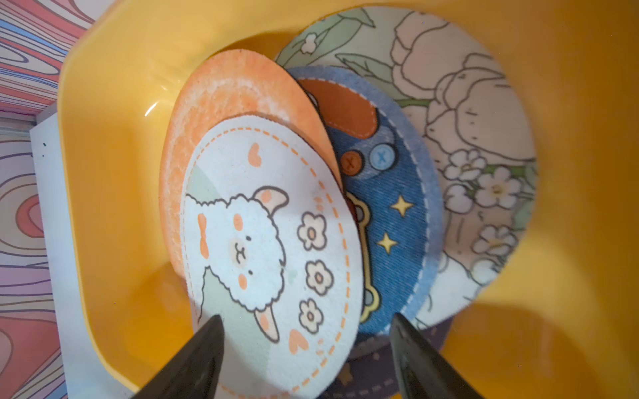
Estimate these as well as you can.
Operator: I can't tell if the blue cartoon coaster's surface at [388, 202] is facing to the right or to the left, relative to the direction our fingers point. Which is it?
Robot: to the left
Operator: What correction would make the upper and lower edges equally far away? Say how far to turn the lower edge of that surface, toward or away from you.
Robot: turn it toward me by 5 deg
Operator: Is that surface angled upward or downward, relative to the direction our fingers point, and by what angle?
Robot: upward by 21 deg
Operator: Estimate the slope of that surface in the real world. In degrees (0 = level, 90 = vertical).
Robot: 2 deg
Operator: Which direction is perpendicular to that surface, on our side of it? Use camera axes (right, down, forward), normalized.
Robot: [-0.41, 0.08, -0.91]
